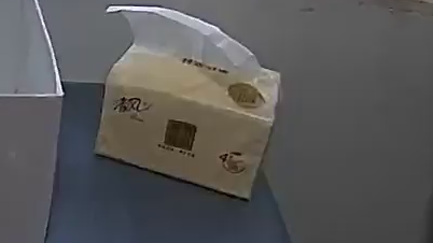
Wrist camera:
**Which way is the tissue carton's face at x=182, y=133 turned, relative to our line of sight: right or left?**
Left.

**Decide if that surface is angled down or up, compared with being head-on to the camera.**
Down.

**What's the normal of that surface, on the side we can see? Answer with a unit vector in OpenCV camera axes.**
x=-0.15, y=0.44, z=-0.89

